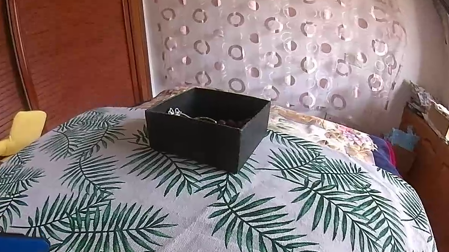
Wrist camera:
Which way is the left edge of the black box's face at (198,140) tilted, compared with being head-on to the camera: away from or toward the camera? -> away
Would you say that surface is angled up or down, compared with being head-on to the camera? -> down
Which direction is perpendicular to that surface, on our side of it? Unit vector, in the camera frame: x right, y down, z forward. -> (-0.41, 0.36, -0.84)
